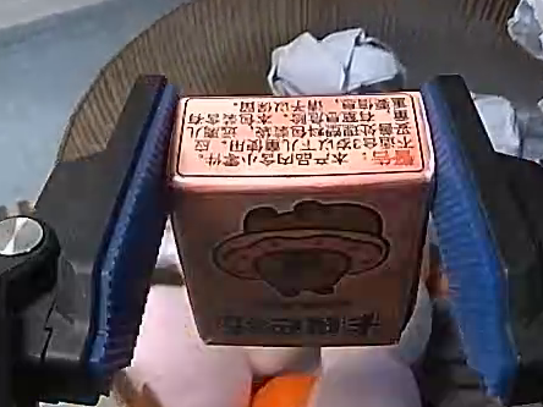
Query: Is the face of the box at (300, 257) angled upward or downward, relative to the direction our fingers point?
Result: Down.
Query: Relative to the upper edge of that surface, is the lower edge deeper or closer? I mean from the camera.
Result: Deeper.
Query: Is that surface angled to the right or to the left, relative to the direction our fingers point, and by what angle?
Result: 0°.
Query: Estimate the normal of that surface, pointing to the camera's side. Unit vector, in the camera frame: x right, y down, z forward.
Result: (-0.02, 0.77, -0.64)
